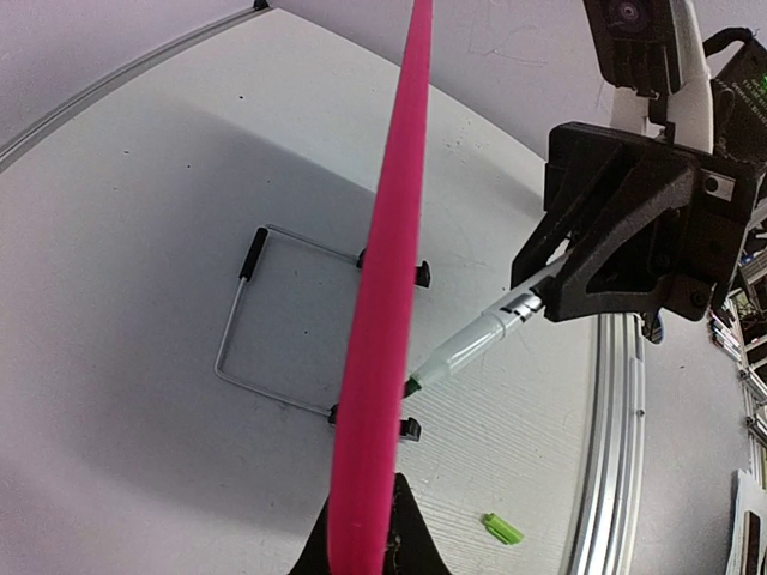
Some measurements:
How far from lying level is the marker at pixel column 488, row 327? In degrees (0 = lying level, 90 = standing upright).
16 degrees
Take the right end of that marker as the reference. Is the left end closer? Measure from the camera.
yes
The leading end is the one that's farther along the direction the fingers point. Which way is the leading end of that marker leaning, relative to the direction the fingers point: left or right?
right
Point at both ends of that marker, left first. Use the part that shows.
column 405, row 395 and column 569, row 256
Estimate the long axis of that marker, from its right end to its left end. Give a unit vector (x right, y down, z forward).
x=-0.78, y=0.52, z=-0.34
